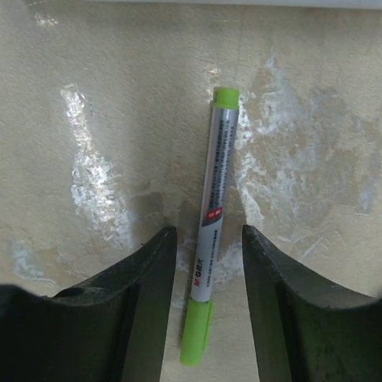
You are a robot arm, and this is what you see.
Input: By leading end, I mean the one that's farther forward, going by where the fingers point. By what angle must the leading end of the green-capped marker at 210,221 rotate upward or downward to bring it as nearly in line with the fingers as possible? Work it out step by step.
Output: Ends: upper 228,87; lower 191,365
Axis, lower to upper (right, down, forward): (0.10, -0.95, -0.30)
Fingers: (0.04, -0.76, 0.65)
Result: Turn it down by 58 degrees
